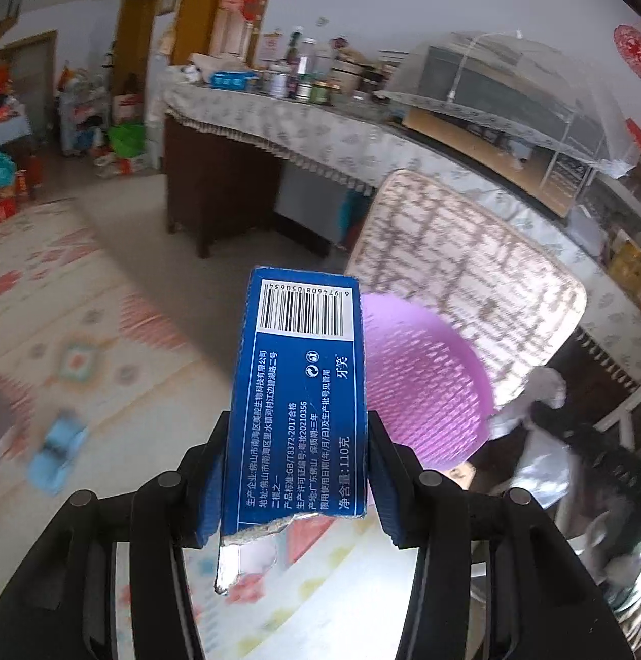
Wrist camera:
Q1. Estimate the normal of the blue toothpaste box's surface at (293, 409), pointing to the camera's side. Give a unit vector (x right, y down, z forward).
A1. [0.13, -0.50, -0.85]

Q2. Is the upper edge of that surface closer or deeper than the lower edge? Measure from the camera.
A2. Deeper

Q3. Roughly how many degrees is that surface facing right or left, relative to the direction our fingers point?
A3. Right by 5 deg

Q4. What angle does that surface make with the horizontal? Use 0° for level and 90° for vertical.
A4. 14 deg

